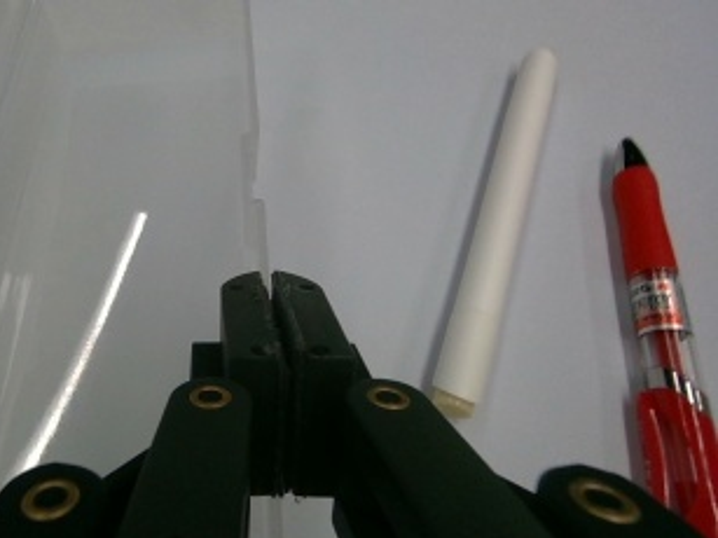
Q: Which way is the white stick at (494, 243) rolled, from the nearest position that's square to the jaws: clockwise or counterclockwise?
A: clockwise
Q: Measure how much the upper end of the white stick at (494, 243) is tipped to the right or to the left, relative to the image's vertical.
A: 14° to the right
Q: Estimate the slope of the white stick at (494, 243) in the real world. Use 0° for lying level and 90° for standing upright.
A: 0°
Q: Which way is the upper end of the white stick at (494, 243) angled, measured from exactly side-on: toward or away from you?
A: away from me
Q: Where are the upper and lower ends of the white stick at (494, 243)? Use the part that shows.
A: (542, 50) and (451, 416)
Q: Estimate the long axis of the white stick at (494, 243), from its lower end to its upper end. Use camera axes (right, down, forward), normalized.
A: x=0.29, y=-0.80, z=0.52
